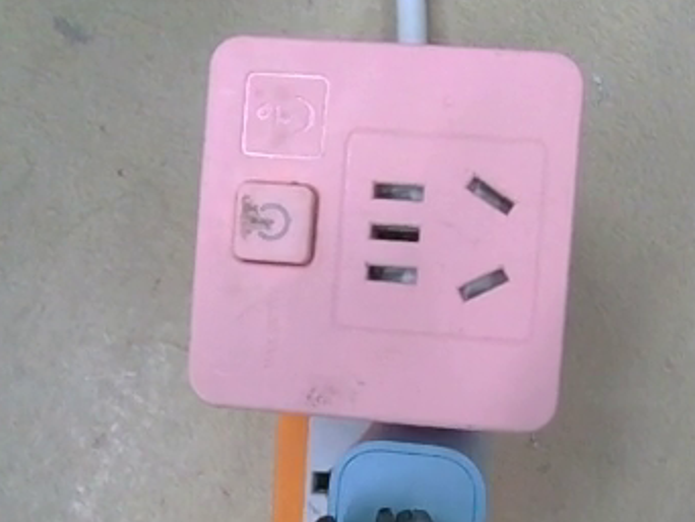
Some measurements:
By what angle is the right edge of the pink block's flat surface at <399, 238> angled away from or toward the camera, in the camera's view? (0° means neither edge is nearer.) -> Toward by 6 degrees
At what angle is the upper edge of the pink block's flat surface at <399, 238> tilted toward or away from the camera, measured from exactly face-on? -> Away by 7 degrees
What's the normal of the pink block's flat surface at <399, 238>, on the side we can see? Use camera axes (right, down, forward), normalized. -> [-0.17, -0.10, -0.98]
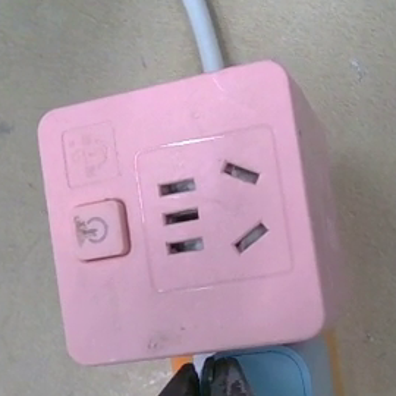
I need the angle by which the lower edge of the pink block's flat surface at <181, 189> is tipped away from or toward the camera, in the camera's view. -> Toward by 6 degrees
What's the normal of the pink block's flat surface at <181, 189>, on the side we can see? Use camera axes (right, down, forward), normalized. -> [-0.31, -0.09, -0.95]
